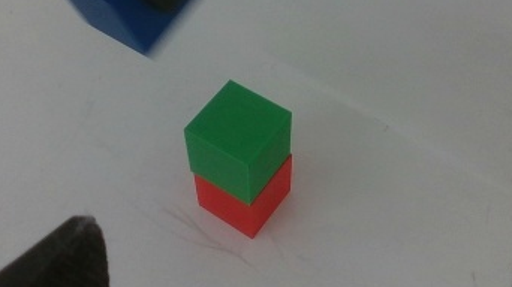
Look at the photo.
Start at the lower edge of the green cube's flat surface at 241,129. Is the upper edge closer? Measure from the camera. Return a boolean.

false

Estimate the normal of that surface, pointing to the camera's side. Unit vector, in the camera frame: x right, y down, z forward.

x=-0.01, y=-0.51, z=-0.86

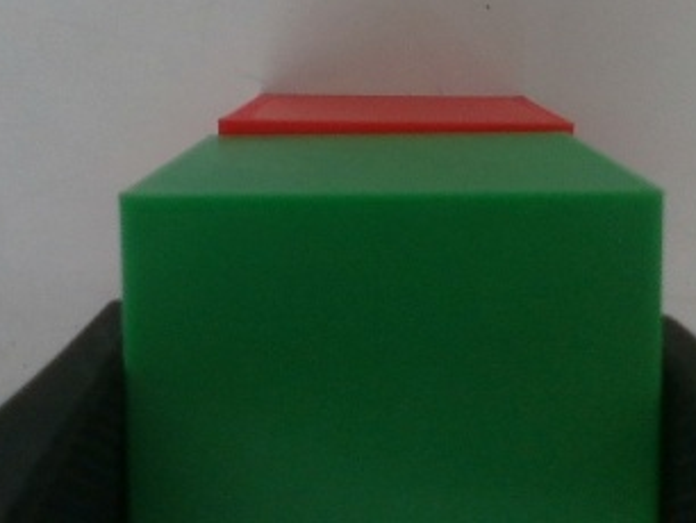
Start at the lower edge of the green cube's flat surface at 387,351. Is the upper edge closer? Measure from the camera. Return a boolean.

true

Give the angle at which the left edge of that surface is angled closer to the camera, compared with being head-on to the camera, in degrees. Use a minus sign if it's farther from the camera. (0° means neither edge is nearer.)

3

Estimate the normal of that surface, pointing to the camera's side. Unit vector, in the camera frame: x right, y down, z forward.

x=0.01, y=0.22, z=-0.98

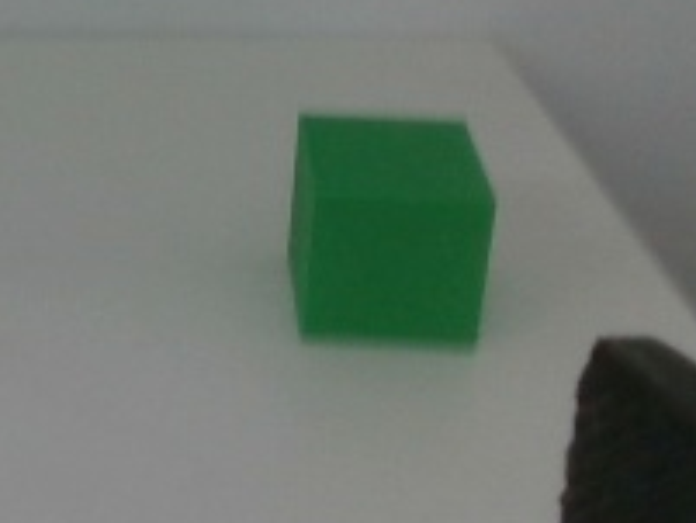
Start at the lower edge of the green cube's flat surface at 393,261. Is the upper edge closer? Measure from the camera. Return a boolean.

true

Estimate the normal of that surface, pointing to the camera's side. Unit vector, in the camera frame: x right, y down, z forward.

x=0.12, y=0.57, z=-0.81

